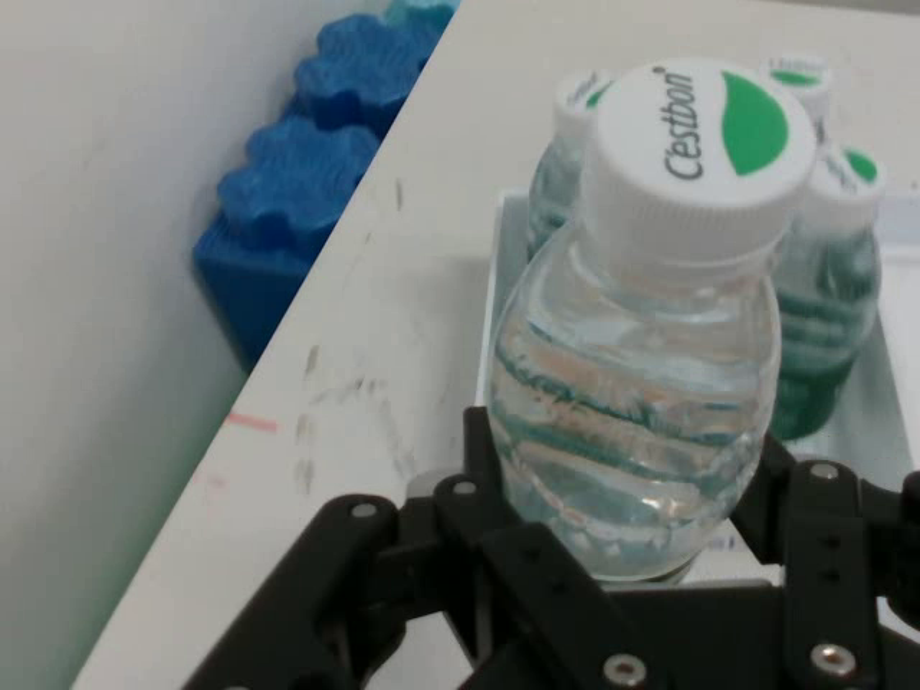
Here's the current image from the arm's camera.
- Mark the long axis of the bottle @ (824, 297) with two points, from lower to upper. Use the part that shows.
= (803, 443) and (847, 146)
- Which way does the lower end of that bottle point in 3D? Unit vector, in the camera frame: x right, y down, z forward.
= (0.15, 0.75, 0.64)
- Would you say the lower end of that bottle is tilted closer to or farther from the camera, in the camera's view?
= Farther.
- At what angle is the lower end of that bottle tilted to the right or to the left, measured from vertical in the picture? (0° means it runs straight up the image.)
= Left by 8°.
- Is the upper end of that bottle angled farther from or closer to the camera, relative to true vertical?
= Farther.
